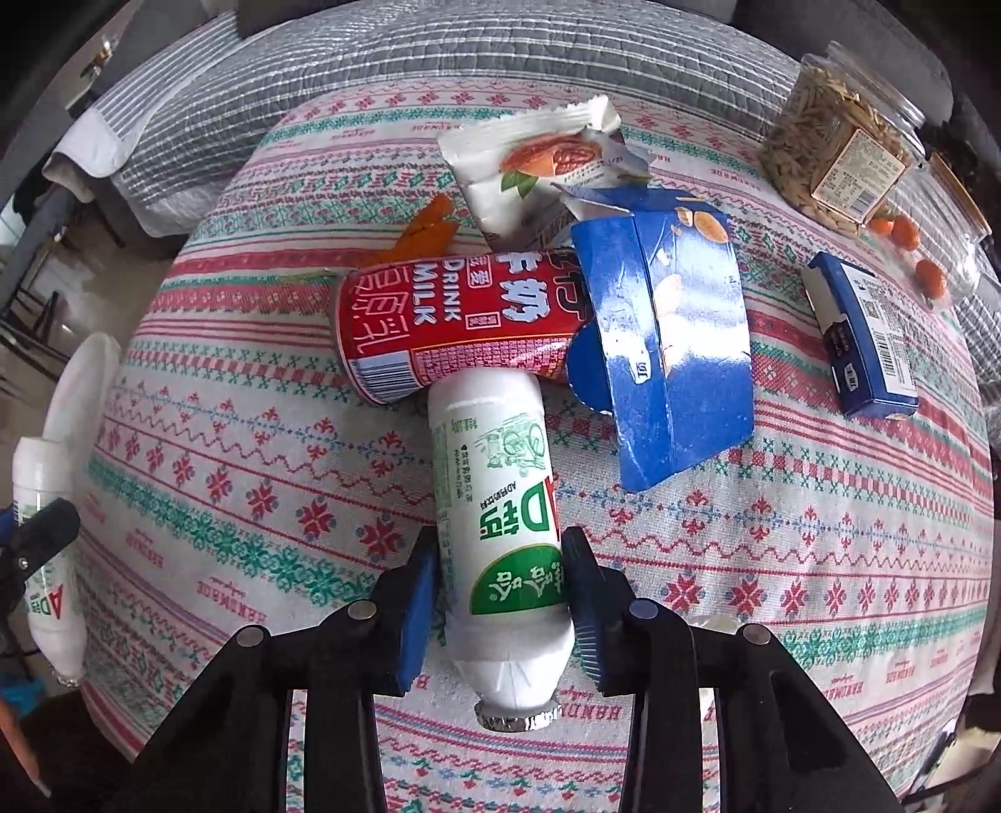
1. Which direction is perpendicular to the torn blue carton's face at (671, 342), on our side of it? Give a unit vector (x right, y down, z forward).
x=0.30, y=0.19, z=-0.93
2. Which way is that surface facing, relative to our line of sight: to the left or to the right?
Right
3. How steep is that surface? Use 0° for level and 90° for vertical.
37 degrees
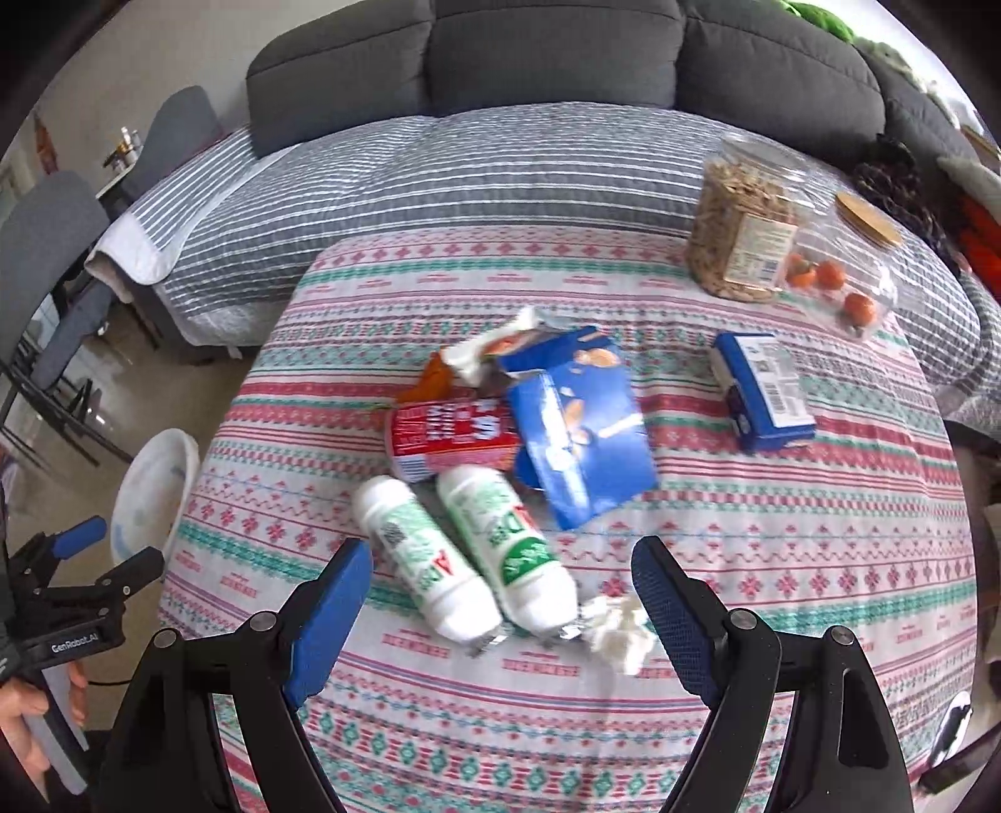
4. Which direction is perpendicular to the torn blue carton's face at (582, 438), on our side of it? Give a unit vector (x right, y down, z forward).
x=0.25, y=-0.04, z=-0.97
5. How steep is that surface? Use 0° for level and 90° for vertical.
39 degrees
